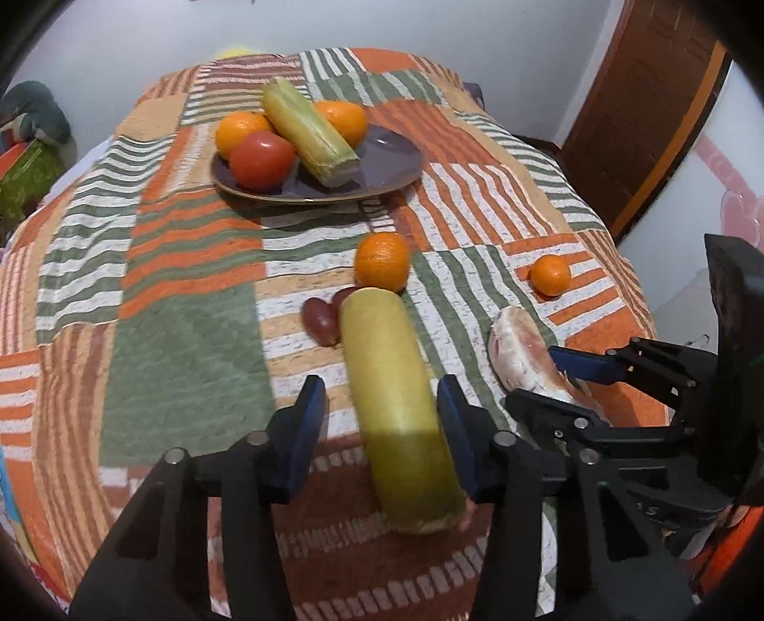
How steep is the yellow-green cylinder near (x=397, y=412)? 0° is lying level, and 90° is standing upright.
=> 4 degrees
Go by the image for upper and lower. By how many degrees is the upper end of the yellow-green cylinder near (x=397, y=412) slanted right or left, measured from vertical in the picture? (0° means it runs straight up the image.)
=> left by 16 degrees
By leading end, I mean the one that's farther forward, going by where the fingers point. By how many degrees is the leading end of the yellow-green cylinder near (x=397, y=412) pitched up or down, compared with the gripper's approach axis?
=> up by 42 degrees
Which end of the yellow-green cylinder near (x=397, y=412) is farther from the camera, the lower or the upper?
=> upper
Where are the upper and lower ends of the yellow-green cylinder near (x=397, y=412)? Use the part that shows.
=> (x=363, y=288) and (x=432, y=532)
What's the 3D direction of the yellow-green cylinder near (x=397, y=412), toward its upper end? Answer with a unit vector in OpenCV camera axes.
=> [-0.24, -0.82, 0.52]
